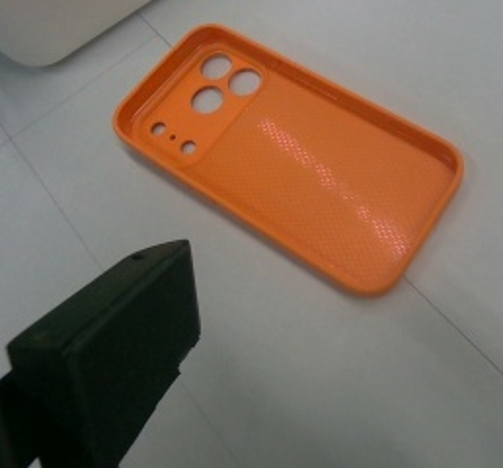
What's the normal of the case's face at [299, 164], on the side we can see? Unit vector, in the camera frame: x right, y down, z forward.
[-0.32, -0.33, -0.89]

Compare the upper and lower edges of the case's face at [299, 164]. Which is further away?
Upper.

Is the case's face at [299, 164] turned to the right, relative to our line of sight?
Nope.

